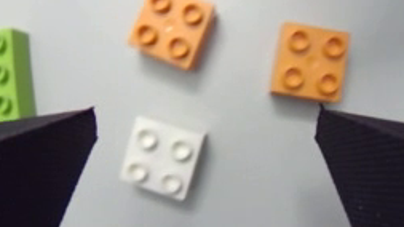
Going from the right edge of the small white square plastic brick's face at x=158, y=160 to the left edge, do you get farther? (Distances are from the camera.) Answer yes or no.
yes
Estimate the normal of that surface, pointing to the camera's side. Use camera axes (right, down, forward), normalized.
[-0.11, 0.05, -0.99]
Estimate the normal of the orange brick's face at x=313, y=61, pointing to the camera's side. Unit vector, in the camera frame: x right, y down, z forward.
[-0.10, 0.06, -0.99]
